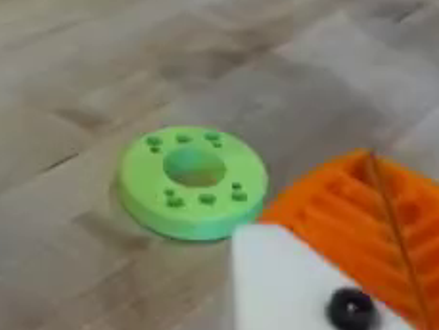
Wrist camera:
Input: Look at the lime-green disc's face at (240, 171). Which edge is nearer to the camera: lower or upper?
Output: lower
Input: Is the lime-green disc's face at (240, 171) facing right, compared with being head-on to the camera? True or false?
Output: true
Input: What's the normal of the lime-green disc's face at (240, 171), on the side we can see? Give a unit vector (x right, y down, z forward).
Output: [0.11, -0.77, -0.63]
